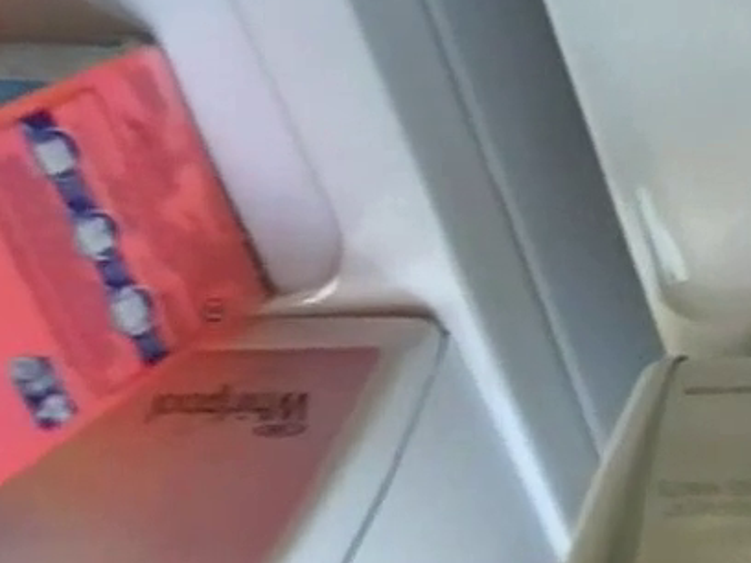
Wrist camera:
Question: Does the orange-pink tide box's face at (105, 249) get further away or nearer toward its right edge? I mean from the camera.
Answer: Further away

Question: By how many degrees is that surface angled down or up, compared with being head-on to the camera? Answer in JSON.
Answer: {"direction": "up", "degrees": 1}

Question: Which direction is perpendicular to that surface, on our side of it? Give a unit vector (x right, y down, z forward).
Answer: [0.79, -0.01, -0.62]

